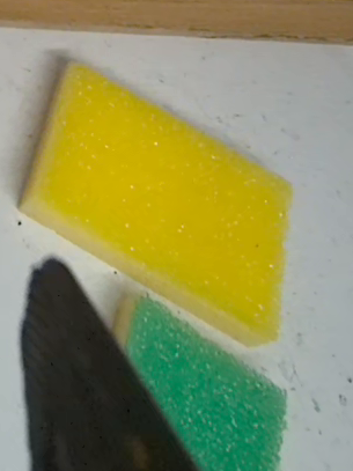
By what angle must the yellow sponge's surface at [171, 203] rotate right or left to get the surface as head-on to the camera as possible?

turn it left by 32°

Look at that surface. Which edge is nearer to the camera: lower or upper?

the lower edge

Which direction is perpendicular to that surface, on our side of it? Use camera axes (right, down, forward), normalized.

[0.52, -0.18, -0.84]

